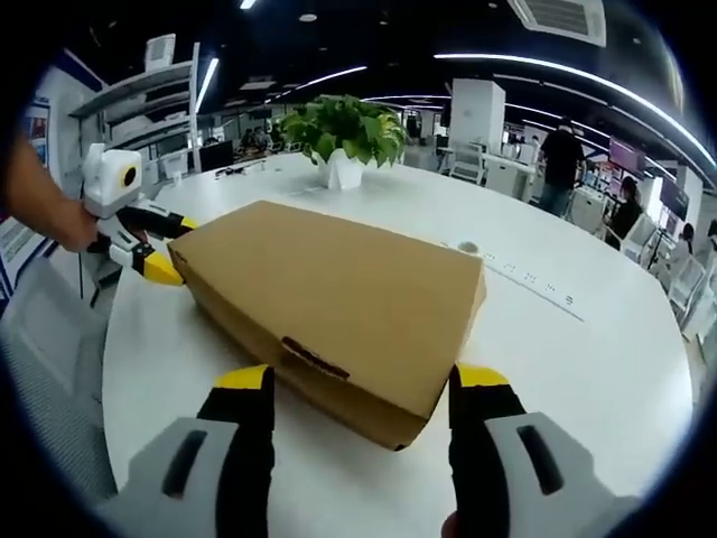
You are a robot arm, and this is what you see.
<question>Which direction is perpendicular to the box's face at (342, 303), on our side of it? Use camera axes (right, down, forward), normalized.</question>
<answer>x=0.00, y=-0.82, z=-0.57</answer>
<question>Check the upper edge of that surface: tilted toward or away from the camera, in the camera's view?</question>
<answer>Away from the camera</answer>
